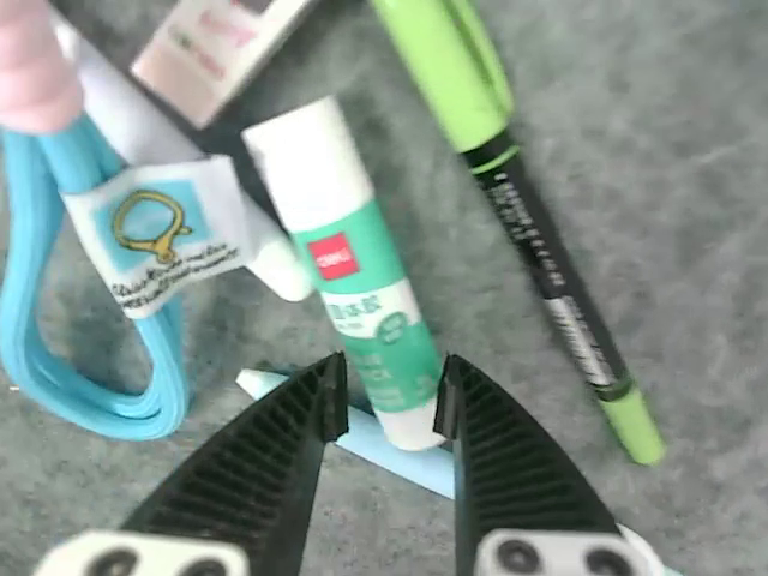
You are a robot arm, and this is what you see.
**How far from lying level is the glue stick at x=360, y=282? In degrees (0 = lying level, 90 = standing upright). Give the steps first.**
Ends: upper x=287, y=113; lower x=430, y=447
Axis, lower to upper (right, down, forward): x=-0.35, y=-0.85, z=-0.39
Up: x=0.02, y=0.35, z=-0.94
Result: 3 degrees

